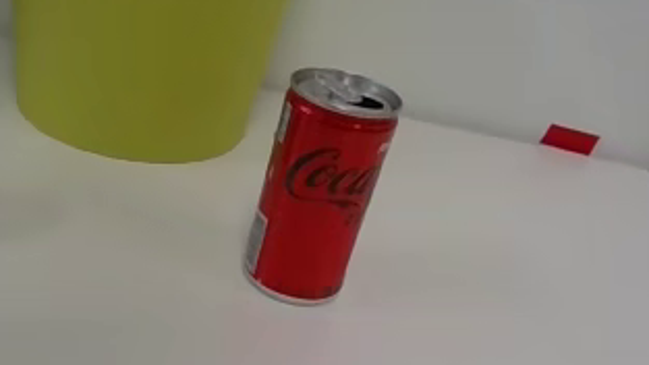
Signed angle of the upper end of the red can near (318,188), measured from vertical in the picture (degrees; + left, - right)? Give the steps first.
Ends: upper (347,72); lower (290,300)
Result: -14

